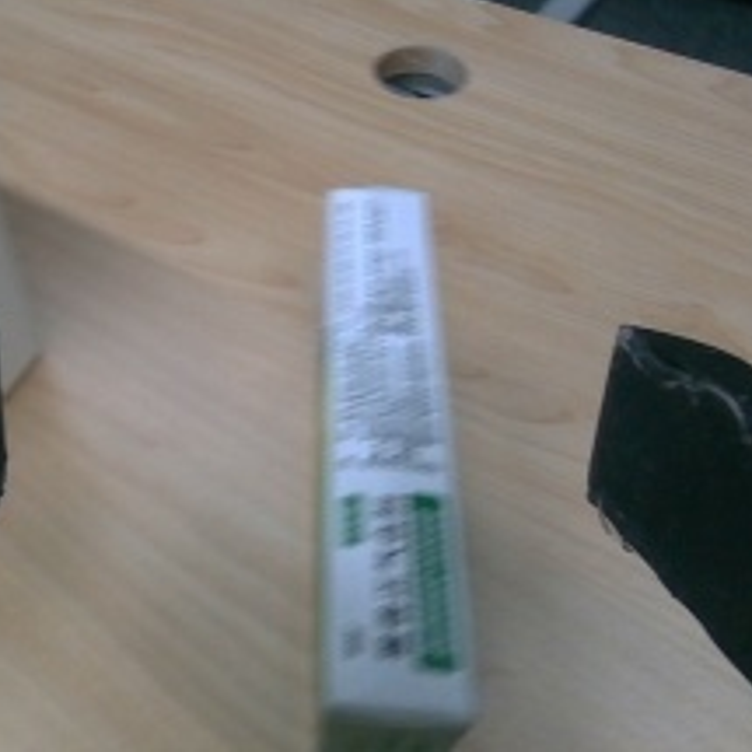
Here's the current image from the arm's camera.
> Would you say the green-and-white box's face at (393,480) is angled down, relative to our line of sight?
nope
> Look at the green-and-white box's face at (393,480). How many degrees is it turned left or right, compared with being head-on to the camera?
right by 10 degrees
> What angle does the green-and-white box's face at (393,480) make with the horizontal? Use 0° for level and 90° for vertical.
1 degree
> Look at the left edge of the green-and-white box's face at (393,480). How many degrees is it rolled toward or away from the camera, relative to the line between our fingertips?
away by 2 degrees
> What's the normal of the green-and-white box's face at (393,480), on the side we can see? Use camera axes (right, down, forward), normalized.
x=0.13, y=-0.56, z=-0.82
